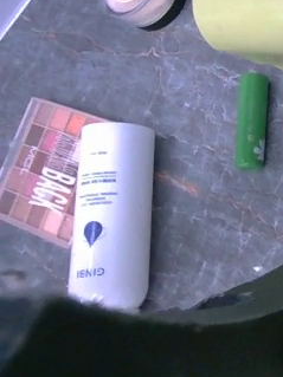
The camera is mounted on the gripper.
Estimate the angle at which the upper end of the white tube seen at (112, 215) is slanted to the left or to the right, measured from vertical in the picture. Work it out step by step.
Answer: Ends: upper (117, 123); lower (106, 312)
Result: 4° to the right.
